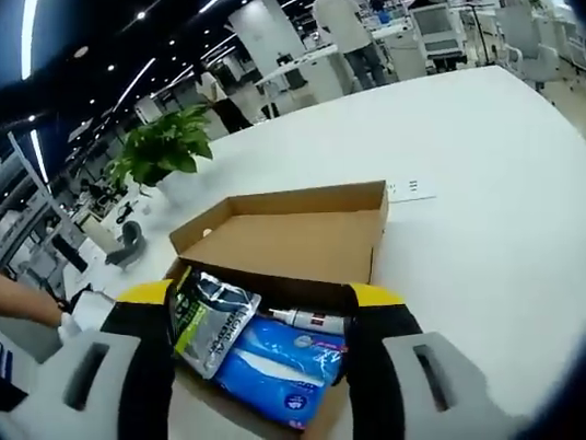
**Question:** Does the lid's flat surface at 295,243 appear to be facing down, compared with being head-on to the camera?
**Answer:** no

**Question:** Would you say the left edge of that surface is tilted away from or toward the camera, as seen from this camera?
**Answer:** away

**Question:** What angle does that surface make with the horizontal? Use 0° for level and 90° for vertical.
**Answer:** 18°

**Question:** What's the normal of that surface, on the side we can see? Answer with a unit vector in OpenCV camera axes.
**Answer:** x=-0.25, y=-0.87, z=-0.42

